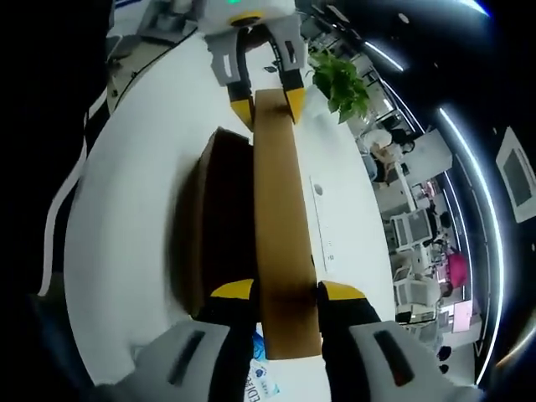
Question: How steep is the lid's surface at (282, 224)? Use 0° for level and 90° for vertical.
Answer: 39 degrees

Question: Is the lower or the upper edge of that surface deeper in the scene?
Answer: the upper edge

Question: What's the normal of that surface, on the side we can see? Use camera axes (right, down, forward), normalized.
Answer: x=-0.07, y=-0.42, z=-0.90

